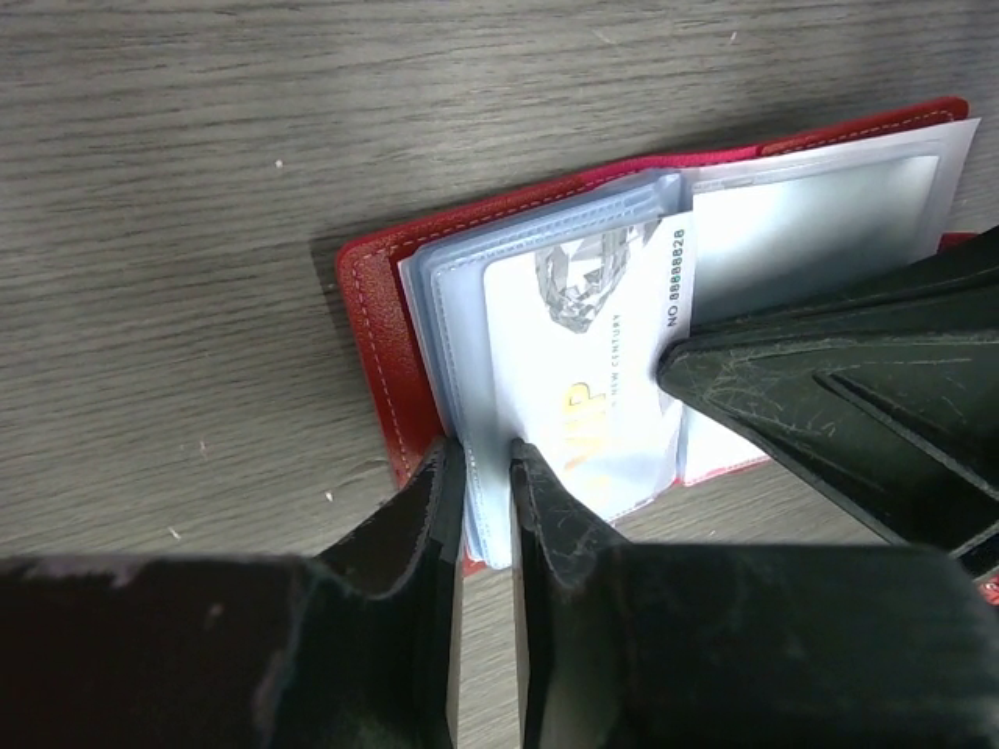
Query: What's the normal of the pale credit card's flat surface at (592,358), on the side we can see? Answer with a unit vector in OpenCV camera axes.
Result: [0.36, 0.47, -0.81]
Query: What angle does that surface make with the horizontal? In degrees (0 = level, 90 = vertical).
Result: 4°
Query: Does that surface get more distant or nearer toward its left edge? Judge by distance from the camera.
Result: nearer
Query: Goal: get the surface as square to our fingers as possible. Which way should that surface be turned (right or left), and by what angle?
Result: turn it left by 22°
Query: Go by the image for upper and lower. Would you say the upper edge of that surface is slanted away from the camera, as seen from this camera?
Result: no
